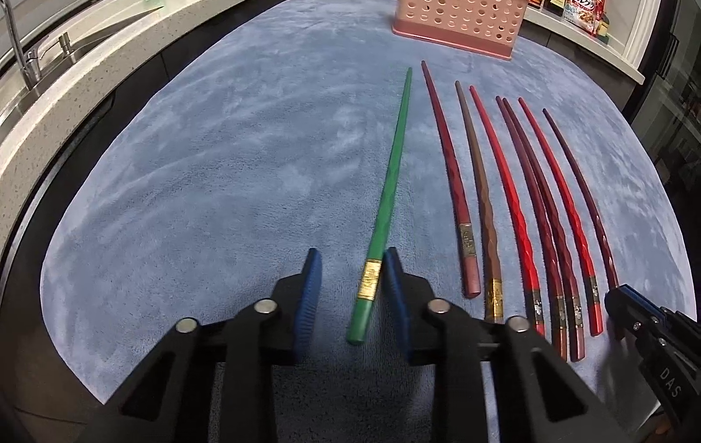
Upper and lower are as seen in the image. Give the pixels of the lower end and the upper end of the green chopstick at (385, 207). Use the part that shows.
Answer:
(353, 344) and (410, 67)
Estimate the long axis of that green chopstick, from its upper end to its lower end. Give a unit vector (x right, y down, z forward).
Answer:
[-0.24, 0.83, -0.51]
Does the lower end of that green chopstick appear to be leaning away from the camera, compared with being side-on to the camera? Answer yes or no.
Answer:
No
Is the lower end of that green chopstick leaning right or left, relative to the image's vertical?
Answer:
Left
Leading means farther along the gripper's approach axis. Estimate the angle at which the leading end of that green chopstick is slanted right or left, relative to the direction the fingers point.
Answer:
17 degrees right
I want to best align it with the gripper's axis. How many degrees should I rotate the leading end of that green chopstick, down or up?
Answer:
Turn it 36 degrees down
